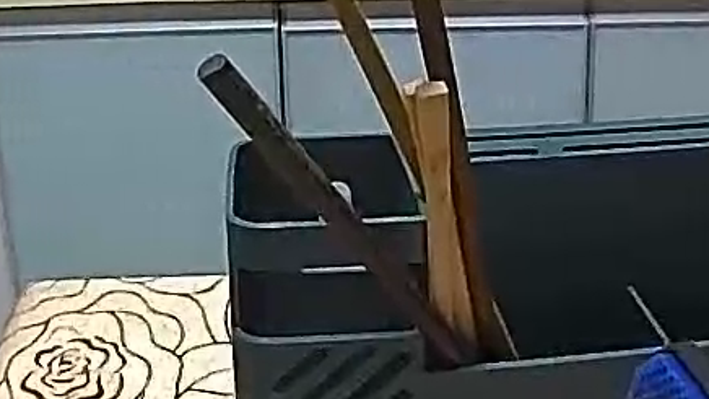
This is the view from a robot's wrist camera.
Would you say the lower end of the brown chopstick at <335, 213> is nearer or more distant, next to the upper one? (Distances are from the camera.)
More distant.

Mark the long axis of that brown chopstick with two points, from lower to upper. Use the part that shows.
<465, 364> and <205, 61>

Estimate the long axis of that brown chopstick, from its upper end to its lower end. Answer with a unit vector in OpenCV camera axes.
[0.49, 0.59, 0.63]

